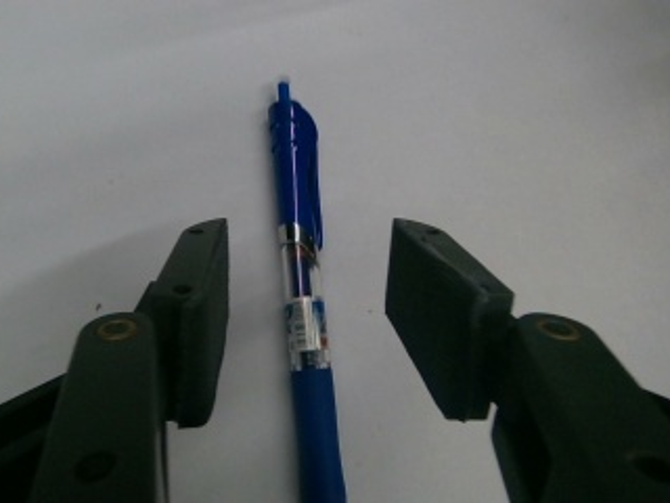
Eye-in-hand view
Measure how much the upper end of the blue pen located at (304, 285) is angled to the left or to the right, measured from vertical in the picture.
to the left by 4 deg

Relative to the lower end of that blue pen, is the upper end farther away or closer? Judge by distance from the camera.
farther away

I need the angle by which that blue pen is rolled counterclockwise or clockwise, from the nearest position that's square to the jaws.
counterclockwise by 4 deg

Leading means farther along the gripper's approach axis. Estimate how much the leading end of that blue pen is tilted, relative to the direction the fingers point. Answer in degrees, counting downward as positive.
-59

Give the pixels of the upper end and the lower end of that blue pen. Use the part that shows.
(289, 82) and (319, 502)

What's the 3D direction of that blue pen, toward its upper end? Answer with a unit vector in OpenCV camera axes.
(-0.09, -0.97, 0.21)

